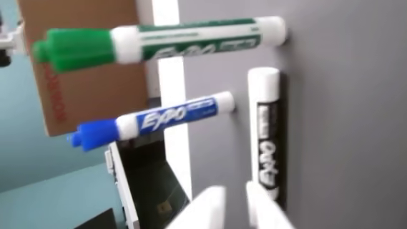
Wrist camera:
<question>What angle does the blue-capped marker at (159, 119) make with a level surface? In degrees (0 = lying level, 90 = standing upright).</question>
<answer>89°.</answer>
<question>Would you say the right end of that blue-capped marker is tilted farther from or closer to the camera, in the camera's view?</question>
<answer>Farther.</answer>
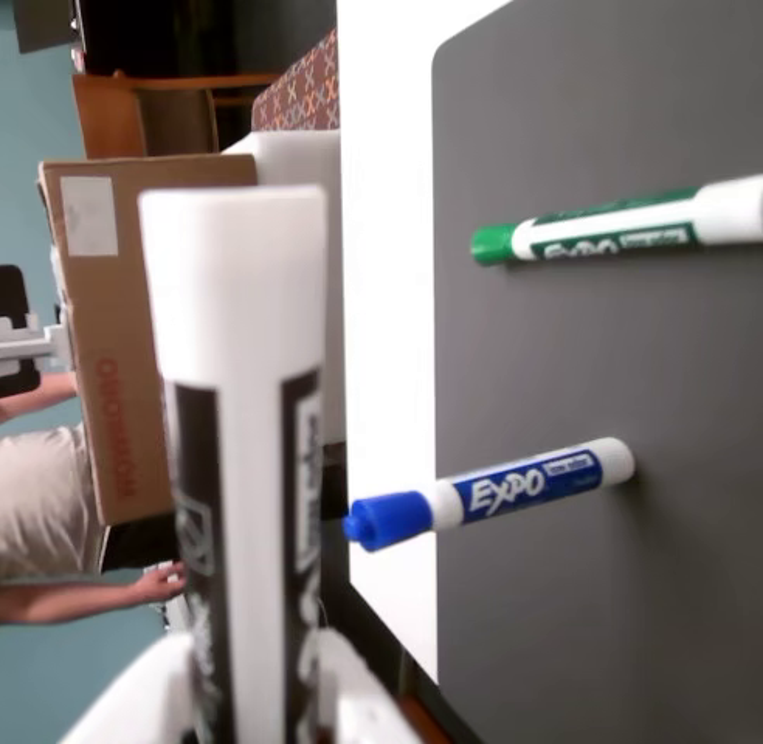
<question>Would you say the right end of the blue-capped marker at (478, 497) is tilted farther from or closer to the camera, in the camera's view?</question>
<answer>Farther.</answer>
